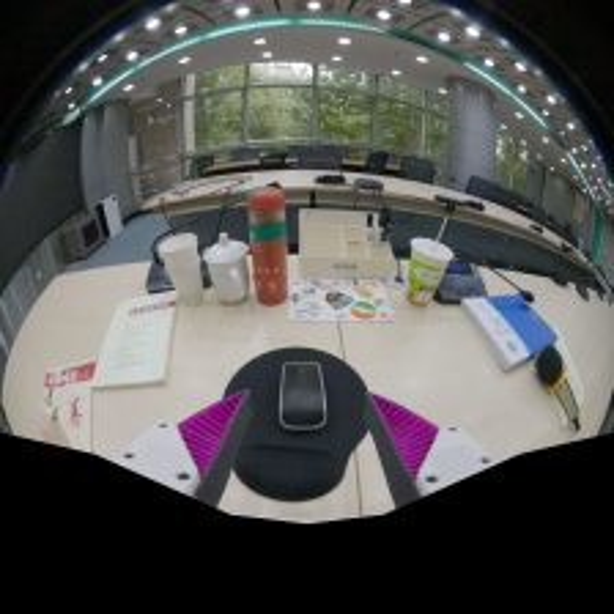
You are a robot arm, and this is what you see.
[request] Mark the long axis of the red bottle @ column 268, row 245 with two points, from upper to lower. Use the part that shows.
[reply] column 265, row 187 and column 272, row 303
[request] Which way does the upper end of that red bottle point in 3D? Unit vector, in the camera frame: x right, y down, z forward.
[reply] (0.01, -0.80, -0.60)
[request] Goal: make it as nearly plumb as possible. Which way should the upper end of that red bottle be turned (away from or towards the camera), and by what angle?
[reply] Turn it towards the camera by 3°.
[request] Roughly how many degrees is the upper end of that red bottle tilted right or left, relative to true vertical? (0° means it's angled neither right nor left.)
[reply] 0°.
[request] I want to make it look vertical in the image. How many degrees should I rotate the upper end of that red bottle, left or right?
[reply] Turn it right by 4°.
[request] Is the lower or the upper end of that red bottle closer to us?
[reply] Upper.
